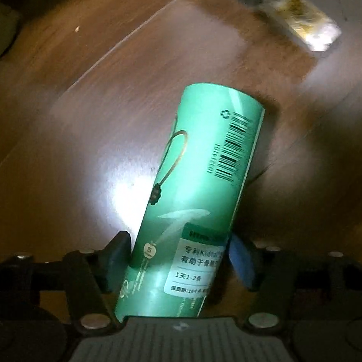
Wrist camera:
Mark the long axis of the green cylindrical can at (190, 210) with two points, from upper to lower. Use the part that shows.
(229, 87) and (147, 331)

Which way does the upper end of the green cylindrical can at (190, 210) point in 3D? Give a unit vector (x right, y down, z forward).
[0.32, -0.95, 0.02]

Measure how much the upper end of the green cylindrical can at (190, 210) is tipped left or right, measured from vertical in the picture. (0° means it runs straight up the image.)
19° right.

